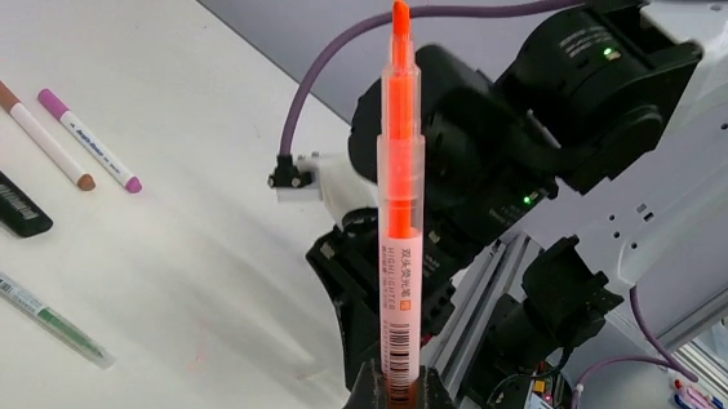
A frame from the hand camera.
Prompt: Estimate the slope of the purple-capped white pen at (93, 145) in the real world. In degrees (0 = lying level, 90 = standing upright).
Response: 0°

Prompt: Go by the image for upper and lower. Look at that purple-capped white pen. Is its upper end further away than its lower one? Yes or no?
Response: yes

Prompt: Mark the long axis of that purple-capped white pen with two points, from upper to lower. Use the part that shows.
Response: (40, 91) and (138, 191)

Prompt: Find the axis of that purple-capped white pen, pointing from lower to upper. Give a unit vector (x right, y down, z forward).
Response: [-0.69, -0.65, 0.31]

